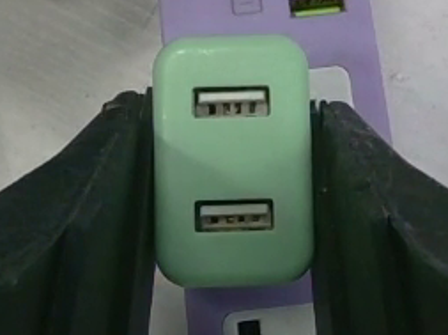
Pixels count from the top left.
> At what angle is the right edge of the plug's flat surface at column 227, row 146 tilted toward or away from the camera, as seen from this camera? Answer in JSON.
{"direction": "toward", "degrees": 1}
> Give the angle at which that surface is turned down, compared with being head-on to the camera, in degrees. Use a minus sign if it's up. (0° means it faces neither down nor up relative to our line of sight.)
-4
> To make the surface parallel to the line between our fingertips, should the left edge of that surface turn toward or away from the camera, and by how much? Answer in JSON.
{"turn": "none", "degrees": 0}
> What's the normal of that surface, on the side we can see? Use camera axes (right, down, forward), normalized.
[-0.03, -0.04, -1.00]
